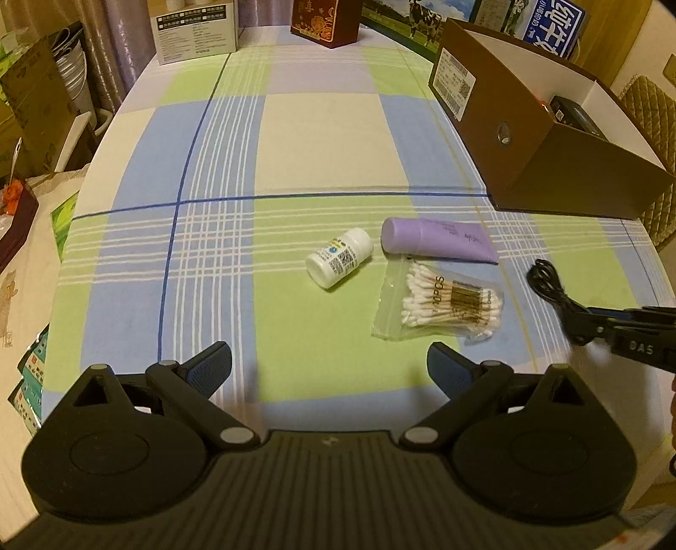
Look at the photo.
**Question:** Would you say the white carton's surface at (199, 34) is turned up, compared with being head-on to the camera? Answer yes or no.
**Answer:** no

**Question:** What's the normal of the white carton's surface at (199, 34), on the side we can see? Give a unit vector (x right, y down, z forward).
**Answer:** x=0.21, y=0.89, z=-0.40

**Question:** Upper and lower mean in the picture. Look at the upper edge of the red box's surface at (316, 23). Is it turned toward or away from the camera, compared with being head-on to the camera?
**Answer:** toward

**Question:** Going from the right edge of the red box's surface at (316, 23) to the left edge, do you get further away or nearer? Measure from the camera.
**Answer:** further away

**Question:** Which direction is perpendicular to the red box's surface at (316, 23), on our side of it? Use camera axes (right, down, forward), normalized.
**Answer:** x=-0.68, y=0.62, z=-0.39

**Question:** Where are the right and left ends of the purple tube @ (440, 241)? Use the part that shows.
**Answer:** (499, 248) and (380, 234)

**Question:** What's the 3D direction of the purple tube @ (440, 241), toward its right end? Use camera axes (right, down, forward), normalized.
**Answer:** x=0.97, y=0.06, z=0.26

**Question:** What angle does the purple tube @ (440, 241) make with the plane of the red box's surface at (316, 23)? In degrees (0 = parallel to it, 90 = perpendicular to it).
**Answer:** 46°

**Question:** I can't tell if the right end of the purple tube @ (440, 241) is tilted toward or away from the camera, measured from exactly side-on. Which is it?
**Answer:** away

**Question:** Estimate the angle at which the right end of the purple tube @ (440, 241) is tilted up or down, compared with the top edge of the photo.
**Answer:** 7° down

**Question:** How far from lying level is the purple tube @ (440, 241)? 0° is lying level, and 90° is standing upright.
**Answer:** 8°

